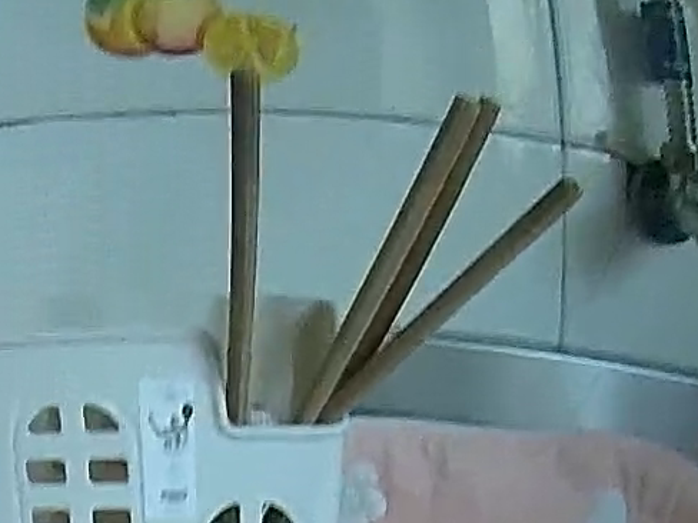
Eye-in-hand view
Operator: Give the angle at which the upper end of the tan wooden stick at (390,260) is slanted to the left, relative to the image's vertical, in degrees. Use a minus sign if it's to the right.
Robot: -27
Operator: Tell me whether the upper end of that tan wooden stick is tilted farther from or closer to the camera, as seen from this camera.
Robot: Closer.
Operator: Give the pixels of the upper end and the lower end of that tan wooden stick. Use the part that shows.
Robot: (470,97) and (302,423)
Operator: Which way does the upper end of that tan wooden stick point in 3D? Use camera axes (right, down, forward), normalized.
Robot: (0.43, -0.82, -0.37)
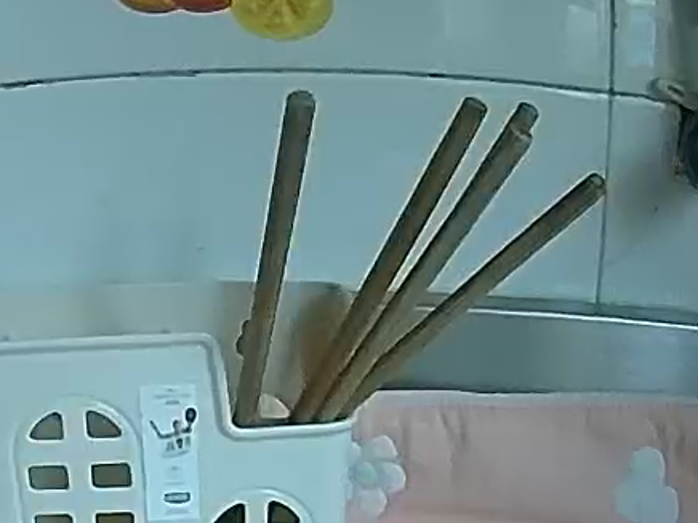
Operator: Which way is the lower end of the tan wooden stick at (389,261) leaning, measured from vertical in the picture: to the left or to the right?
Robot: Left.
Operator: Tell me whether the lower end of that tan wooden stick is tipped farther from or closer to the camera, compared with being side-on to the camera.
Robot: Farther.
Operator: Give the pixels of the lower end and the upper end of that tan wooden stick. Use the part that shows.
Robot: (296,424) and (479,100)
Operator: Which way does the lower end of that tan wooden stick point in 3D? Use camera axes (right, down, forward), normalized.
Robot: (-0.43, 0.80, 0.43)
